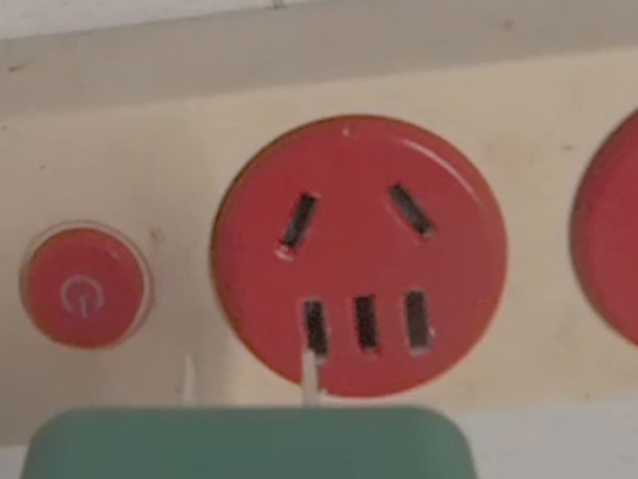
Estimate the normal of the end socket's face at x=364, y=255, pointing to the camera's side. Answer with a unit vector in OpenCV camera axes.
[0.06, 0.47, -0.88]

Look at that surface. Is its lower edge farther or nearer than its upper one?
Farther

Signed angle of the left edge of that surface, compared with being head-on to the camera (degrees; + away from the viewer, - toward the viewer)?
-6

